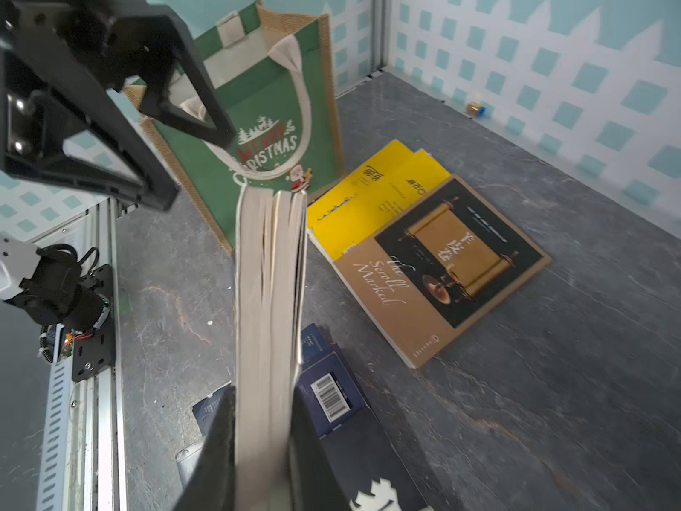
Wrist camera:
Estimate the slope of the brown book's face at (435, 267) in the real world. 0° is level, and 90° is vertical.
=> 13 degrees.
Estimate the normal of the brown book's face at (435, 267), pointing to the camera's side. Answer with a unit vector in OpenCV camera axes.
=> (0.06, -0.37, -0.93)
